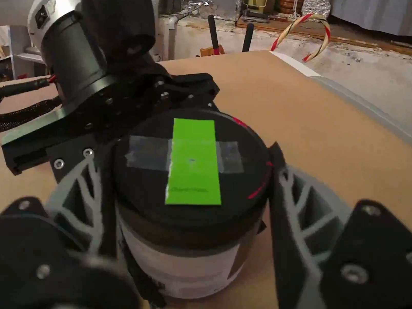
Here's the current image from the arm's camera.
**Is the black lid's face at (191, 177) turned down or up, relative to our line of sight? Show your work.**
Normal (right, down, forward): (0.10, -0.64, -0.76)
Result: up

